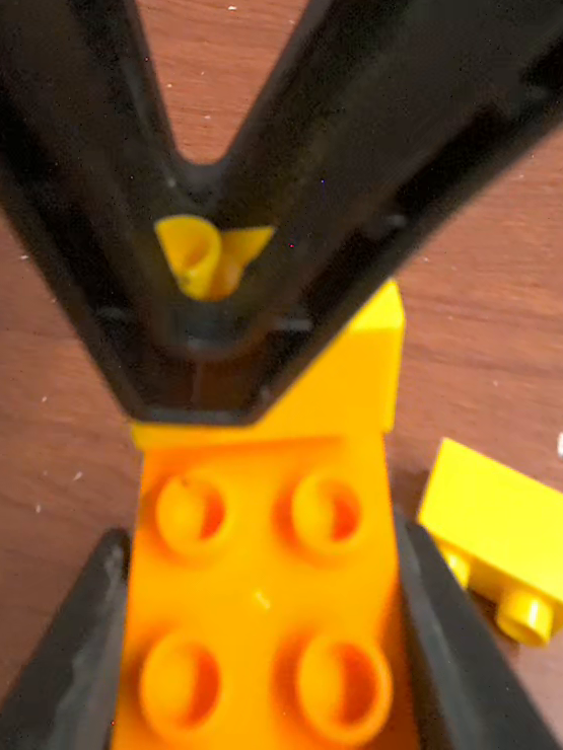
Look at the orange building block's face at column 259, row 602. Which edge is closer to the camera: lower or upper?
Lower.

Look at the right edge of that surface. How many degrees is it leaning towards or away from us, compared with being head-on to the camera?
Towards by 3°.

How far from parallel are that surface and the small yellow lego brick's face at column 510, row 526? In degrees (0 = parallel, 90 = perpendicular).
6°.

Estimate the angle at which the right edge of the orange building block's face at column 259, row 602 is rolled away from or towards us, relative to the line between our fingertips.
Towards by 2°.

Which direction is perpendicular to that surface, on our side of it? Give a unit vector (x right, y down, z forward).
x=-0.02, y=-0.51, z=-0.86

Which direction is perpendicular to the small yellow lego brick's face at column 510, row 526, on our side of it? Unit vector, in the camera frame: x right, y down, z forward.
x=0.08, y=-0.48, z=-0.87

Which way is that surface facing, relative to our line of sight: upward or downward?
Up.

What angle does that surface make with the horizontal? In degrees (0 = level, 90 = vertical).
3°.

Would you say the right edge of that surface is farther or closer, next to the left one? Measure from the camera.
Farther.

